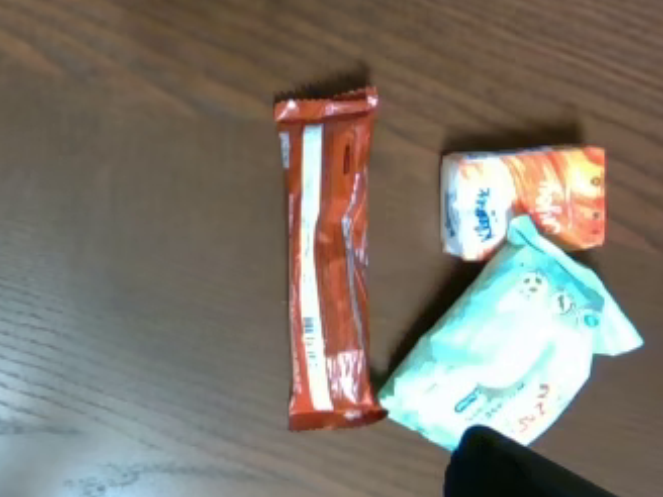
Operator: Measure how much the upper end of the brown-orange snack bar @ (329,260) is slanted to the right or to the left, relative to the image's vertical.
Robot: 0 degrees
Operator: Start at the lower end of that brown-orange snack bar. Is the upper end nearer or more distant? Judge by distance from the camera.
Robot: nearer
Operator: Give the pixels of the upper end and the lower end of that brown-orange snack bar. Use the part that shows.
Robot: (329,92) and (329,431)
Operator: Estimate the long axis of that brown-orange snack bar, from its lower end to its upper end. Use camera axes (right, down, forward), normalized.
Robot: [0.00, -0.98, -0.17]
